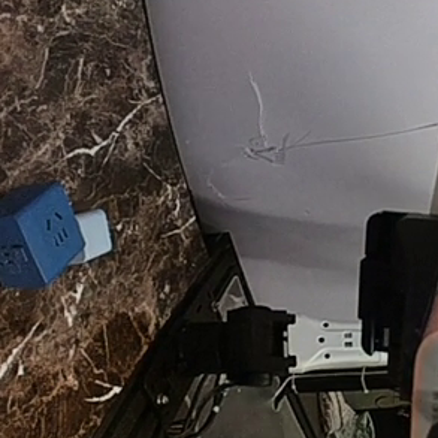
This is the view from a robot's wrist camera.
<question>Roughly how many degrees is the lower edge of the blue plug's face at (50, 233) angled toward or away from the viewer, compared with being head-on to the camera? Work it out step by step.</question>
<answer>Normal (right, down, forward): [0.88, -0.10, -0.46]
Result: 6° toward the viewer</answer>
